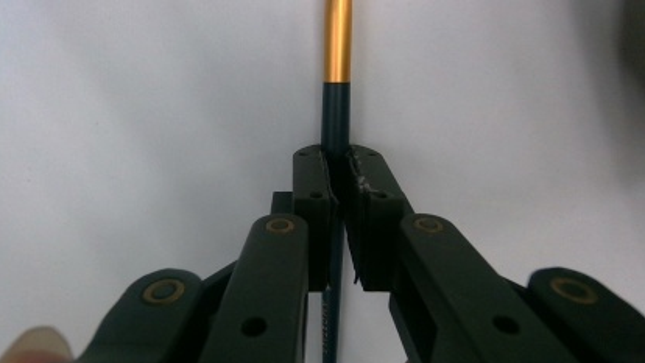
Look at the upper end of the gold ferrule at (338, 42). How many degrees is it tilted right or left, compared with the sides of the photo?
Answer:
2° right
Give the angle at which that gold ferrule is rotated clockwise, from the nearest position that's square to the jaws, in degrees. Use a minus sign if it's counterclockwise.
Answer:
0
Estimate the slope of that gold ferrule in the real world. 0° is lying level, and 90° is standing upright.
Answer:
2°
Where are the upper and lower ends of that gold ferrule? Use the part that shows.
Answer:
(339, 0) and (337, 81)
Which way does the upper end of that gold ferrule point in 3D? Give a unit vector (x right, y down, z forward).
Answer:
x=0.02, y=-0.96, z=-0.27
